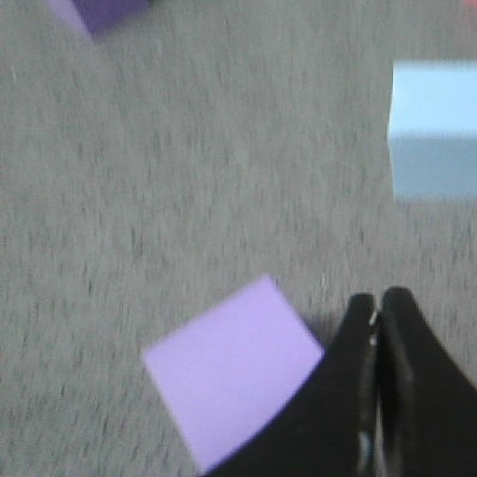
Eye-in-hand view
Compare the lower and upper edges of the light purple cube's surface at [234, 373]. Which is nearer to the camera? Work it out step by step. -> Normal (right, down, forward): (-0.23, -0.54, -0.81)
Result: the lower edge
